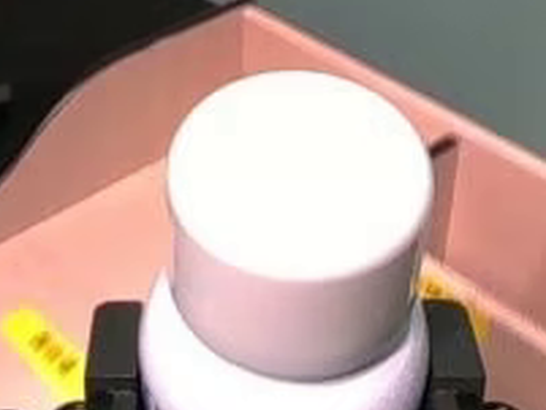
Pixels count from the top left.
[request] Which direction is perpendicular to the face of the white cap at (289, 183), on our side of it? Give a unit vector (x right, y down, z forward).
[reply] (0.00, -0.64, -0.77)
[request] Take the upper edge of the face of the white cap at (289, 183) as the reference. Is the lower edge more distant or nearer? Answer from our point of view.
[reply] Nearer
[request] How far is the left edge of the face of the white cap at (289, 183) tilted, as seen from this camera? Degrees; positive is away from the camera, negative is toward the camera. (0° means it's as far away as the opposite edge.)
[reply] -1
